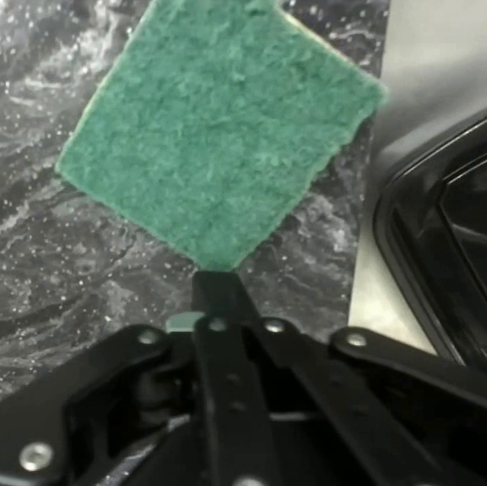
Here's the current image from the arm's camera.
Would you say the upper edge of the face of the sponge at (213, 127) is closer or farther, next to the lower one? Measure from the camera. Closer
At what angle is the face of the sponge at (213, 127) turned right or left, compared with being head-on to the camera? 0 deg
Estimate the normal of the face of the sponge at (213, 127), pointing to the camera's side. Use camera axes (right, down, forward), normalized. (0.06, 0.41, -0.91)
